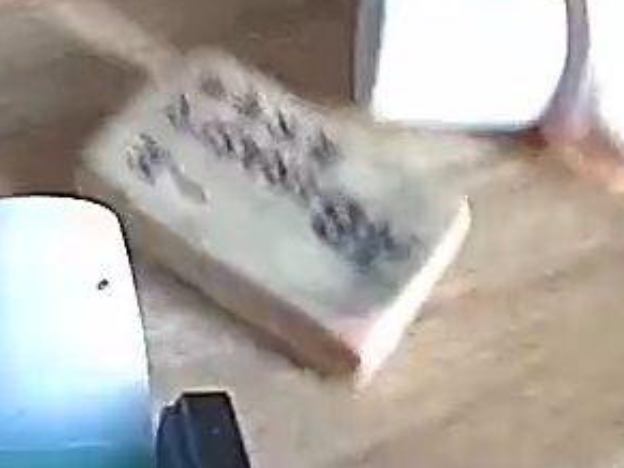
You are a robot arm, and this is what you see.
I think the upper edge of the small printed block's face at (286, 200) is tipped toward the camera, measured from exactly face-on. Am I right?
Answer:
no
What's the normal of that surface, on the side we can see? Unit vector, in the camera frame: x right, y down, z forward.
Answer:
[0.14, -0.49, -0.86]
